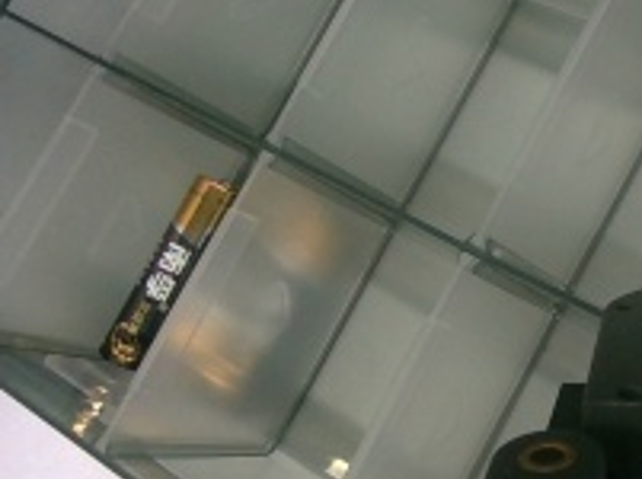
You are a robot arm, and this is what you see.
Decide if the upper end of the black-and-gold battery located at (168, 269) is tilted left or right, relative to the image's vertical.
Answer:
Right
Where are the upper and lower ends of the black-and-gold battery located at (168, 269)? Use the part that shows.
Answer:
(218, 180) and (116, 364)
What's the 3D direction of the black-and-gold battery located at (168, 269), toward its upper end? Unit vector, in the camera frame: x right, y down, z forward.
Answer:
[0.45, -0.89, -0.02]
